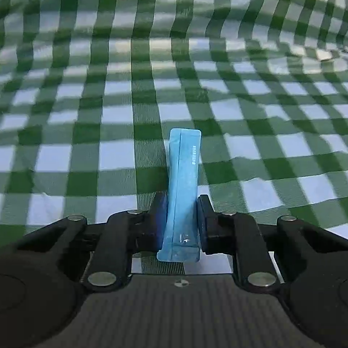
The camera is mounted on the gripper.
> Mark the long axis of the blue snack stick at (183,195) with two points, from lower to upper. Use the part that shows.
(179,262) and (187,128)
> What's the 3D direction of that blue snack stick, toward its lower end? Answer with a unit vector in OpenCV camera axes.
(-0.07, 0.81, -0.58)
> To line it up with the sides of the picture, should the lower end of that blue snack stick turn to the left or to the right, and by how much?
Turn it right by 3 degrees.
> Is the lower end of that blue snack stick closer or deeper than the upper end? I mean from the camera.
Closer.
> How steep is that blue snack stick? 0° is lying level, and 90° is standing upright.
5 degrees.
